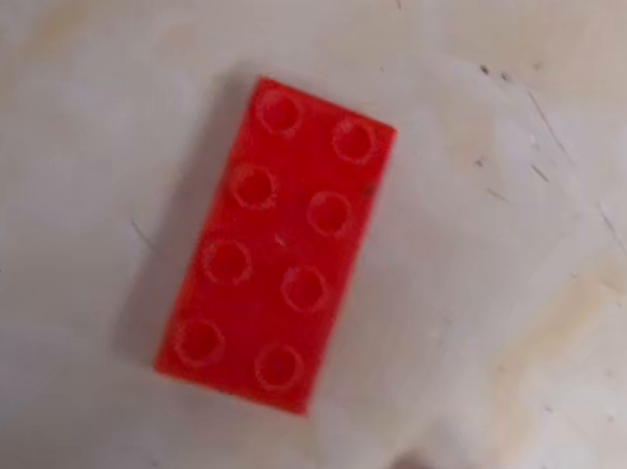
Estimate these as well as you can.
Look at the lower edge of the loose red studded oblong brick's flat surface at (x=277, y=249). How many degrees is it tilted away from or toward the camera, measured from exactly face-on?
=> 13 degrees toward the camera
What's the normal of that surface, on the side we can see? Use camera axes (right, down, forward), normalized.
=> (-0.07, -0.23, -0.97)
